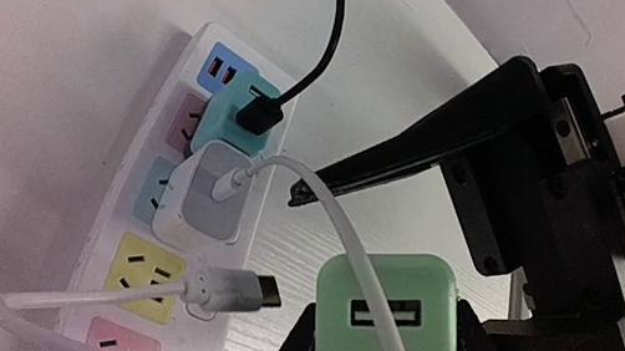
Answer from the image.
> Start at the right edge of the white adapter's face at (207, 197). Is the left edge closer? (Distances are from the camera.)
Yes
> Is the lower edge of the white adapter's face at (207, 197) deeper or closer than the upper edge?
Closer
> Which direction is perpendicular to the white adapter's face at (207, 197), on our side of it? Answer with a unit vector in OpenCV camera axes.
(0.51, -0.31, -0.80)
